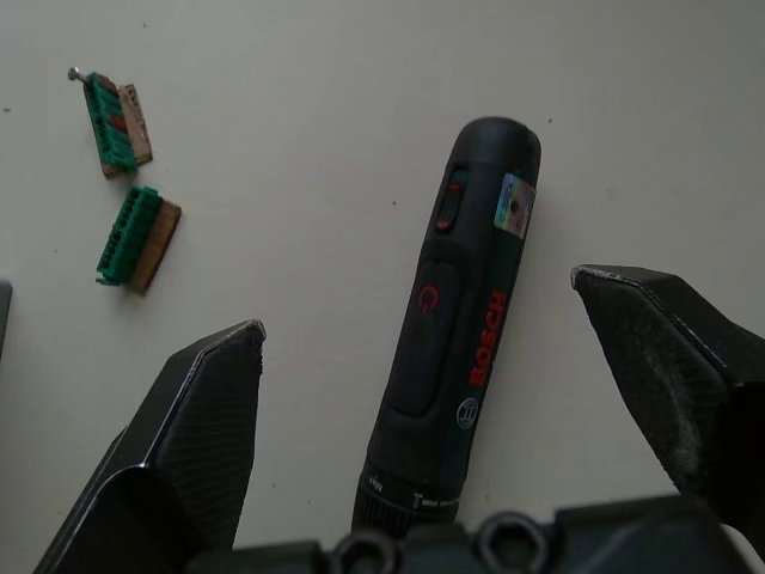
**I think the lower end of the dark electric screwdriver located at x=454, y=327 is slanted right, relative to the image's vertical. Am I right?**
No

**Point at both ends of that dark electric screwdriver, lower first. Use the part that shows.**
x=395, y=542 and x=508, y=120

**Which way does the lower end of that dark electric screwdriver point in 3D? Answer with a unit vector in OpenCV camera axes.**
[-0.26, 0.96, -0.02]

